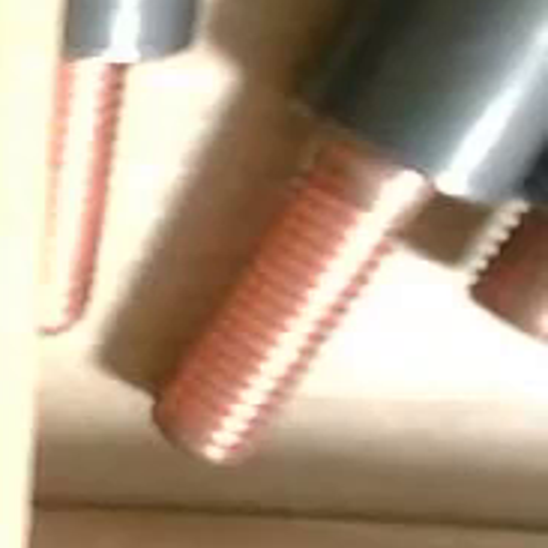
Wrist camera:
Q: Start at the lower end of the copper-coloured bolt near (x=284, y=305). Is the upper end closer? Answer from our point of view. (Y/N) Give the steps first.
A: Ends: upper (x=386, y=157); lower (x=185, y=449)
Axis, lower to upper (right, down, forward): x=0.51, y=-0.81, z=-0.27
Result: Y
